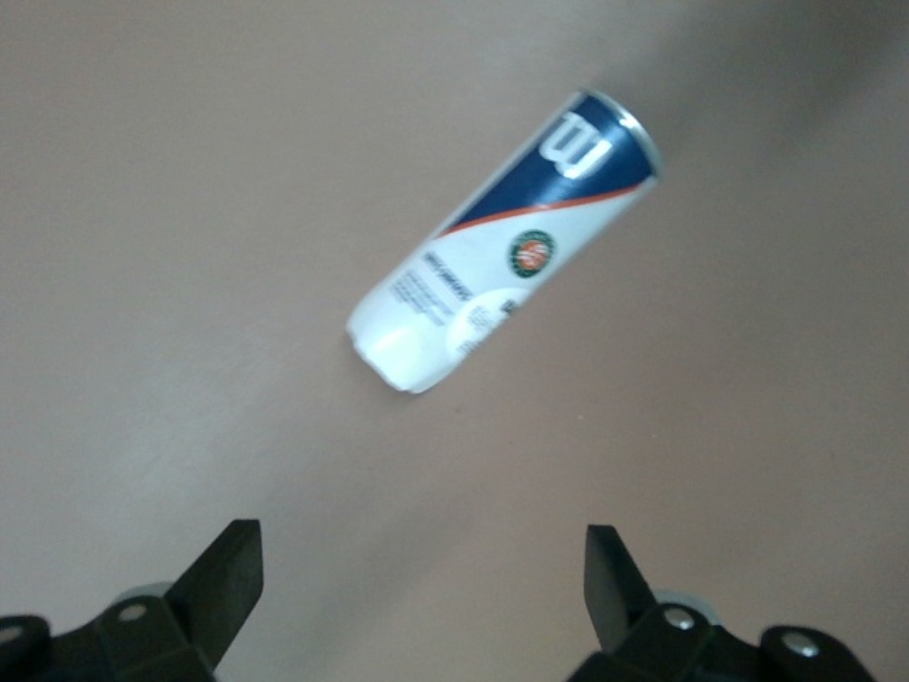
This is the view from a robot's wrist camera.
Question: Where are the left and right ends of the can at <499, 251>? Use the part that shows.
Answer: <375, 370> and <636, 119>

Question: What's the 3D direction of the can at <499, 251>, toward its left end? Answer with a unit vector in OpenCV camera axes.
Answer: x=-0.72, y=0.68, z=0.14

